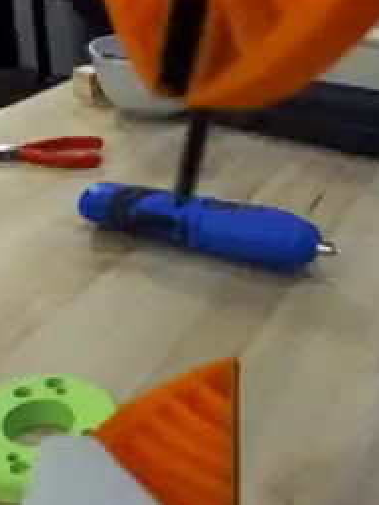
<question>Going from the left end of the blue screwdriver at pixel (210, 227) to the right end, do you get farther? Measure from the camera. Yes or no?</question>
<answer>no</answer>
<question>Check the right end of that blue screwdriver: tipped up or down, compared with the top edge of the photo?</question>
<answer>down</answer>
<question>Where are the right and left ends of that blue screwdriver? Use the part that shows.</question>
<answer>(338, 255) and (80, 199)</answer>
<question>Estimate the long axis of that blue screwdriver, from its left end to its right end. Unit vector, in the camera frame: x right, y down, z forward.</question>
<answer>x=0.90, y=0.20, z=-0.38</answer>
